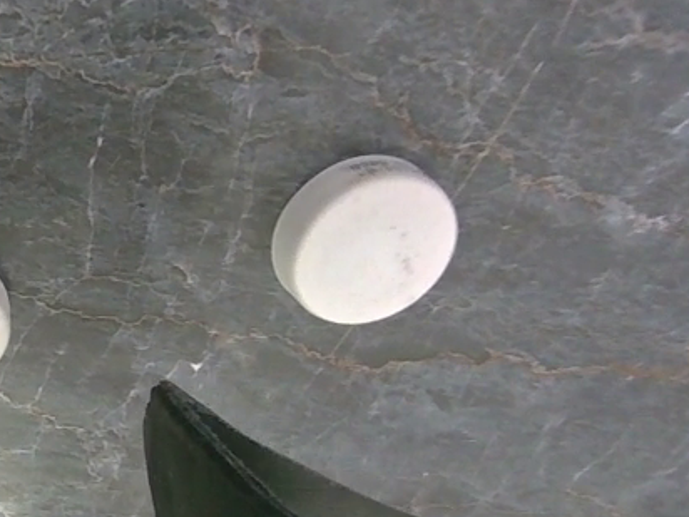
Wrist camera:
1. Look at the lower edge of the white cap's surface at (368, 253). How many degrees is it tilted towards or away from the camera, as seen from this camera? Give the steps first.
Normal (right, down, forward): (0.41, 0.46, -0.78)
Result: 31° away from the camera
